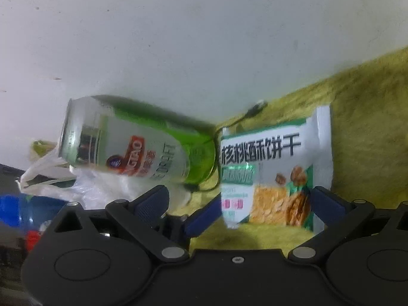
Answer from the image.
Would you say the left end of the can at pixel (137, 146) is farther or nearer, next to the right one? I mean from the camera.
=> nearer
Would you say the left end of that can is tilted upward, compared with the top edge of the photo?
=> yes
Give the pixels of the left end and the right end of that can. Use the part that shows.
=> (62, 128) and (215, 162)
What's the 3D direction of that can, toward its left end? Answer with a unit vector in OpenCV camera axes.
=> [-0.78, -0.16, -0.60]
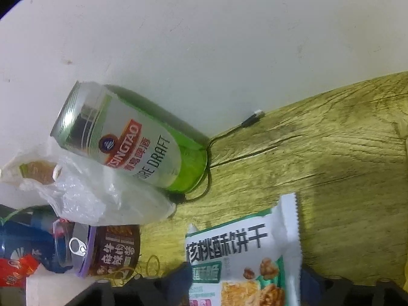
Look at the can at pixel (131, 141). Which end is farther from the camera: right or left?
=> right
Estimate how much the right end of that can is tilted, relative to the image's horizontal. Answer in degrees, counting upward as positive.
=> -27
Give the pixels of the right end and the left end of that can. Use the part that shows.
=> (201, 177) and (62, 106)
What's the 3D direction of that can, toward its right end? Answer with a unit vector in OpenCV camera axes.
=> [0.69, 0.44, 0.57]
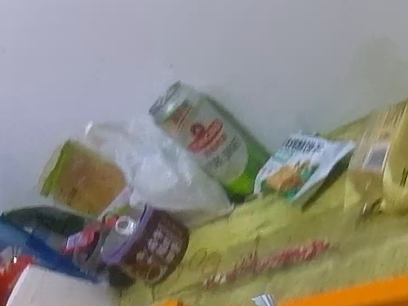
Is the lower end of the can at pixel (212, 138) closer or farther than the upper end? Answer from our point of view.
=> farther
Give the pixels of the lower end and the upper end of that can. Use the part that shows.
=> (259, 187) and (165, 91)
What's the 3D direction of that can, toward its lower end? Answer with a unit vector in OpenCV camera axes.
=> [0.67, 0.68, 0.28]
